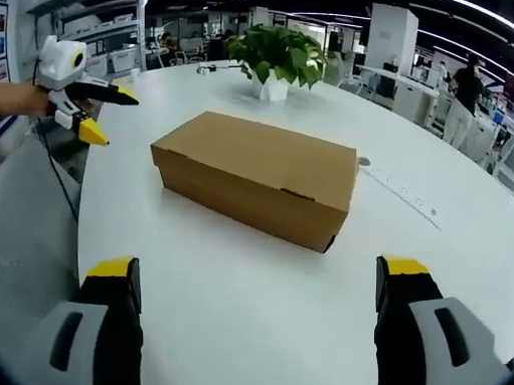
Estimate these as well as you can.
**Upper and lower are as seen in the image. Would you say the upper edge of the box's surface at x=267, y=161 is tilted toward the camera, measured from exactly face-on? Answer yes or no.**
No

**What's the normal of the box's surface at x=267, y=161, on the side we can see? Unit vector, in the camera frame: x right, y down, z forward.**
x=0.04, y=-0.73, z=-0.68

